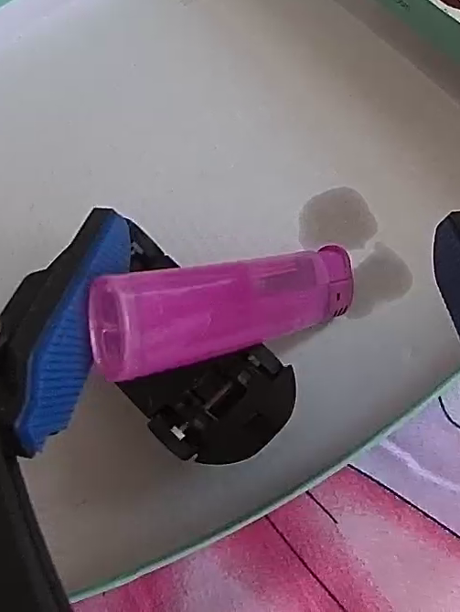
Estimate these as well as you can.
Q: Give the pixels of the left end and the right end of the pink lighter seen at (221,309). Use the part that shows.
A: (87,334) and (354,275)
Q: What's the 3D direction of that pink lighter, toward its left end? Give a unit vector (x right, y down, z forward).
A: (-0.71, 0.17, -0.69)
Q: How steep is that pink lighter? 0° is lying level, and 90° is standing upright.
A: 46°
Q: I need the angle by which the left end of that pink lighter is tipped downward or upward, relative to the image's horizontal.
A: downward by 13°
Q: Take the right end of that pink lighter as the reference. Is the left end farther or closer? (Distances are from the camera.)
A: closer
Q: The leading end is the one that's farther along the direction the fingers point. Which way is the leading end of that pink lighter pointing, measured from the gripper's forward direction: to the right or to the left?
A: to the right
